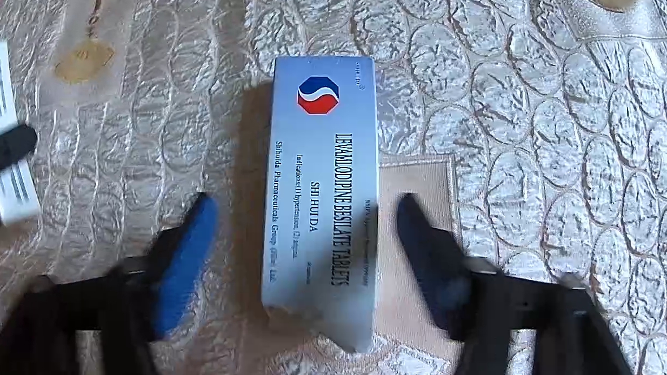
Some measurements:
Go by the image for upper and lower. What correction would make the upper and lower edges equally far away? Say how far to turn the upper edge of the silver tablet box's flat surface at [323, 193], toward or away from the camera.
Turn it toward the camera by 9°

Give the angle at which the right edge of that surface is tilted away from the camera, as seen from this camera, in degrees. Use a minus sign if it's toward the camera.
-3

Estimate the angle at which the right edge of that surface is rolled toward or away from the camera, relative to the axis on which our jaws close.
Toward the camera by 7°

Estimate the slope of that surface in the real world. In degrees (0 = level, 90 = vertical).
7°

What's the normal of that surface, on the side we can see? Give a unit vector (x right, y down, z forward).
(-0.02, -0.17, -0.99)

